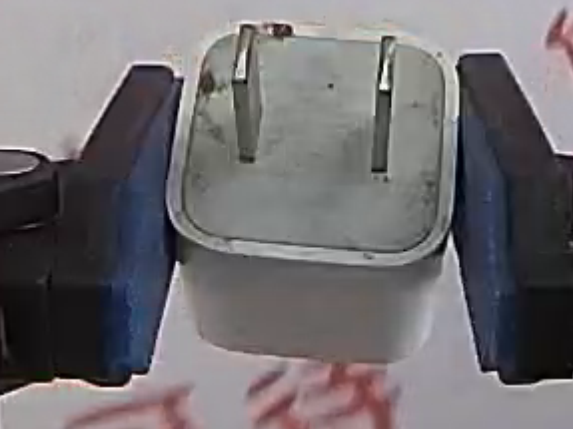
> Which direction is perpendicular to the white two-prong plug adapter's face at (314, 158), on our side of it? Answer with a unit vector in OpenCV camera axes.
[-0.05, -0.40, -0.92]
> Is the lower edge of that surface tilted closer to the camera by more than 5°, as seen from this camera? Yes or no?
Yes
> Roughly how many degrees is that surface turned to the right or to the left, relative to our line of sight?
Left by 2°
